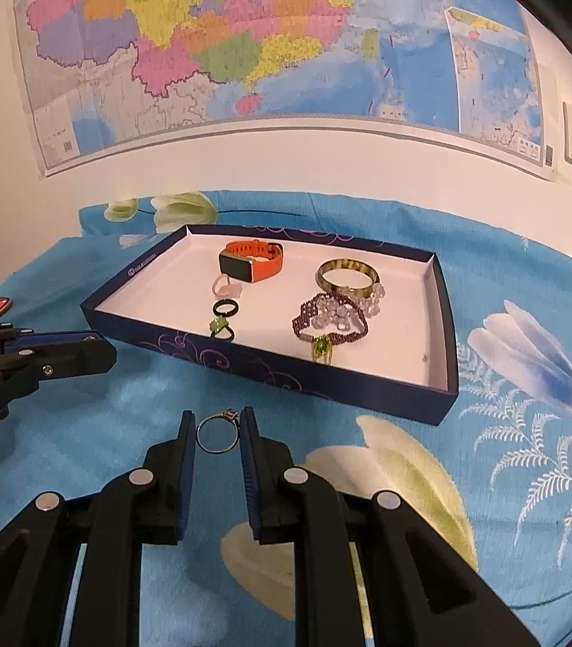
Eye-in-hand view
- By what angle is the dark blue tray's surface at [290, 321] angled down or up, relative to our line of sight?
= 51° up
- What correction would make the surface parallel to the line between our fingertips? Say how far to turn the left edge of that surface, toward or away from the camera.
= turn it 10° toward the camera
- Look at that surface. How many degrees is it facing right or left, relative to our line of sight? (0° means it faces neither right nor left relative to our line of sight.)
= 0°
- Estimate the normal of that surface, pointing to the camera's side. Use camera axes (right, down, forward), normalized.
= [-0.01, -0.77, -0.64]
